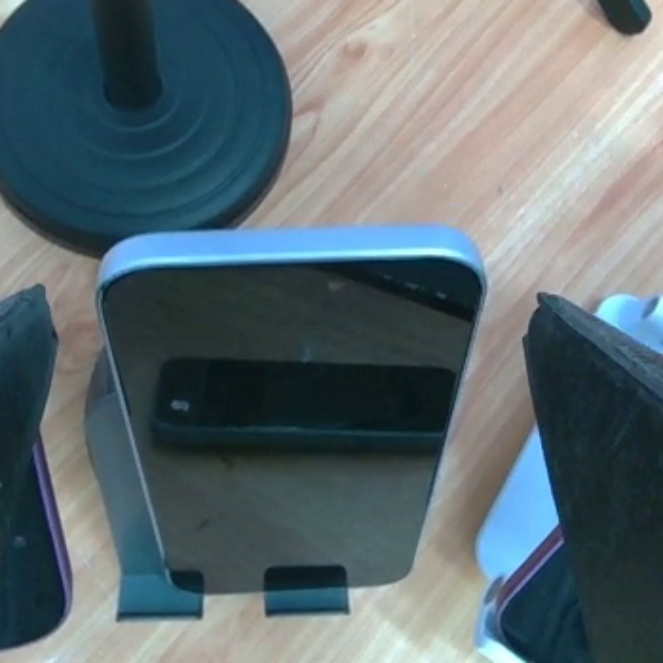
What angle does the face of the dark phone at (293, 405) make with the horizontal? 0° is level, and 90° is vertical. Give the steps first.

Normal (right, down, forward): [0.08, 0.79, -0.60]
Up: [0.15, -0.17, -0.97]
Result: 63 degrees

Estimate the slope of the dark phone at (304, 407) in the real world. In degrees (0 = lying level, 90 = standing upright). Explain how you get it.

Ends: right (455, 411); left (154, 403)
Axis, left to right (right, down, forward): [0.98, 0.04, 0.18]
Up: [0.15, -0.17, -0.97]
Result: 2 degrees

